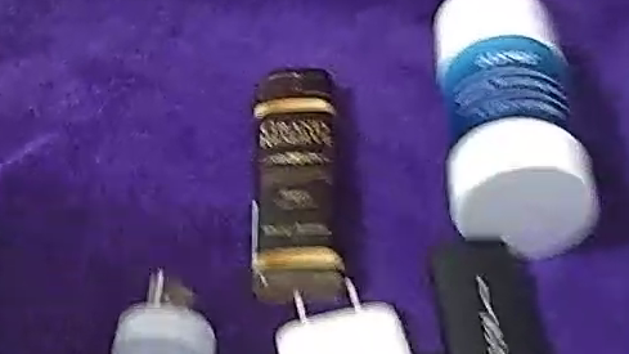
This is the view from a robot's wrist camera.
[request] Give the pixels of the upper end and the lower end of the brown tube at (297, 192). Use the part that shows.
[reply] (297, 69) and (296, 316)
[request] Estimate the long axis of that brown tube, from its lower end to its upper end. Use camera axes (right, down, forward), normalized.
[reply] x=-0.01, y=-0.74, z=0.67
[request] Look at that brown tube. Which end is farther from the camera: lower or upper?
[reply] Upper.
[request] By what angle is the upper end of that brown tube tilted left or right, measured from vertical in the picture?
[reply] 0°.
